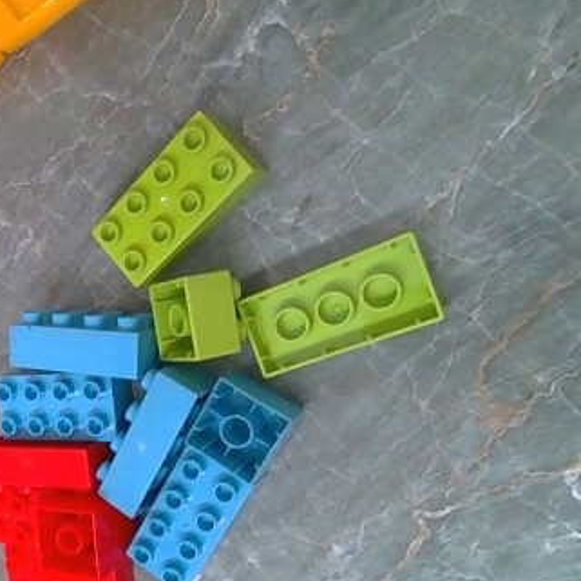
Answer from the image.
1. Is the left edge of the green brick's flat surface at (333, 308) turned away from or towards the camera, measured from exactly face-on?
away
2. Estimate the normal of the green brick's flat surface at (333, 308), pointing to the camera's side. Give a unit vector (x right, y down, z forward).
[-0.28, 0.02, -0.96]
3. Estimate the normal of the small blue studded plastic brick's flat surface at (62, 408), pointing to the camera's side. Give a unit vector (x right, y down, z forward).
[-0.27, 0.05, -0.96]
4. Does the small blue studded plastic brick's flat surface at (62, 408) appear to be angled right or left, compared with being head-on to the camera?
left
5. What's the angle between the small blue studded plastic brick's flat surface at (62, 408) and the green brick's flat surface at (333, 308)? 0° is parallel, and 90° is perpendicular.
2 deg
